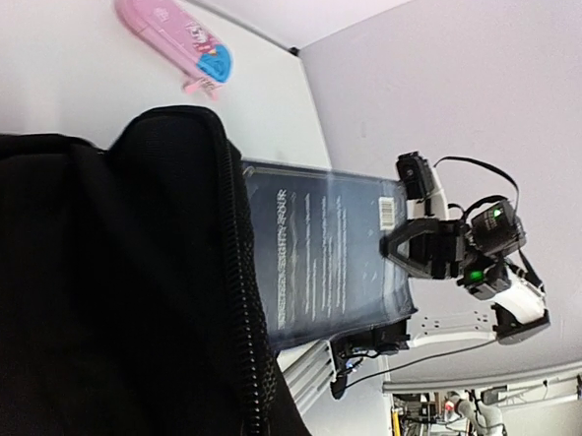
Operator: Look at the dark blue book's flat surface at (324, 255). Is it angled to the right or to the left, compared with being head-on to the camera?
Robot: right
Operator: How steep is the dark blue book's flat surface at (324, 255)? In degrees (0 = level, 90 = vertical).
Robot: 22°
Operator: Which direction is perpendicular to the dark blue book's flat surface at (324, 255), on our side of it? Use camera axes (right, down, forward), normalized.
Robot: (0.61, -0.10, -0.79)
